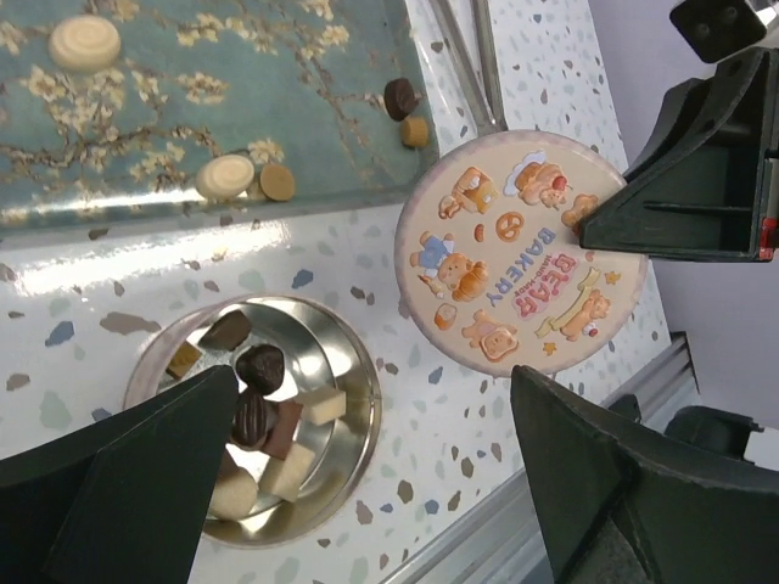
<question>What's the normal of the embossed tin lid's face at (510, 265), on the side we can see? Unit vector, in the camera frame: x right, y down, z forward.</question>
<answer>[-0.14, 0.15, -0.98]</answer>
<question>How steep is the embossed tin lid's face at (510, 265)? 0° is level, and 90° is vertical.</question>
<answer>47°</answer>
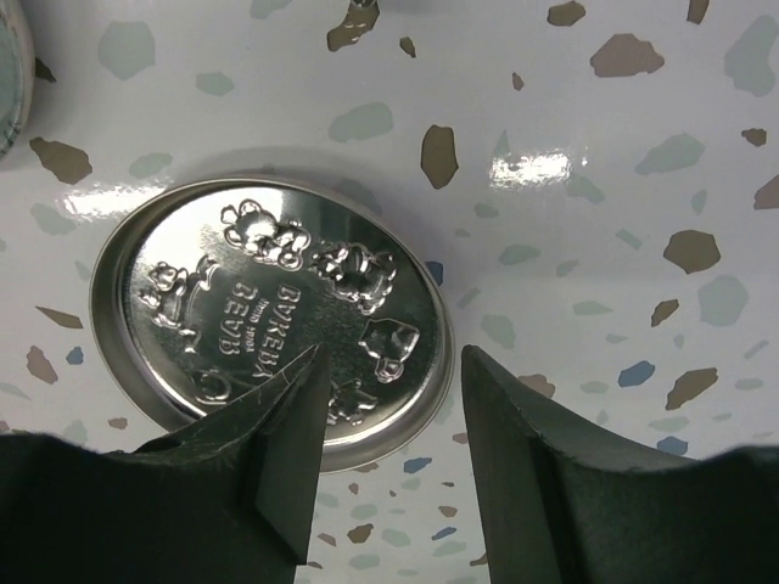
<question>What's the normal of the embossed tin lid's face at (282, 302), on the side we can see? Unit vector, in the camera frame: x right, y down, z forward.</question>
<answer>[-0.06, 0.49, -0.87]</answer>
